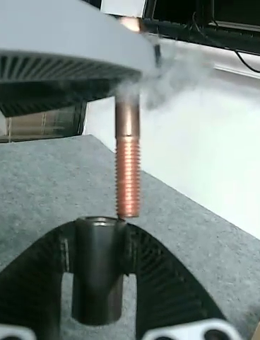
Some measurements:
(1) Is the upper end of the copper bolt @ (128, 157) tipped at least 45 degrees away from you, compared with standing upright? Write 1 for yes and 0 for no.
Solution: 0
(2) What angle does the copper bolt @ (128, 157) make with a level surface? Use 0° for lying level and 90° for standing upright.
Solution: 65 degrees
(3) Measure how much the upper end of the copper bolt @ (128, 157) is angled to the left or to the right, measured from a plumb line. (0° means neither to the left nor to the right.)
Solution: 12 degrees to the left
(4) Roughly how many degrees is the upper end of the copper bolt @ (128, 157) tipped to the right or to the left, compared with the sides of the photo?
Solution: 1 degree to the right
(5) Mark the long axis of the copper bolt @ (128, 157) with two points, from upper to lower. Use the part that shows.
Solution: (129, 95) and (127, 218)
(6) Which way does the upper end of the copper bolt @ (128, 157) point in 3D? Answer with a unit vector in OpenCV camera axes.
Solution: x=0.01, y=-1.00, z=-0.02
